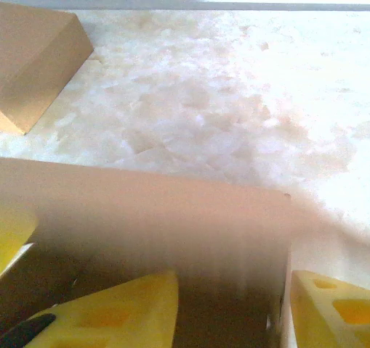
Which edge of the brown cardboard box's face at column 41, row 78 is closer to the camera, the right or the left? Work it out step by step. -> Normal (right, down, forward): (0.91, 0.22, -0.35)
Result: The left edge
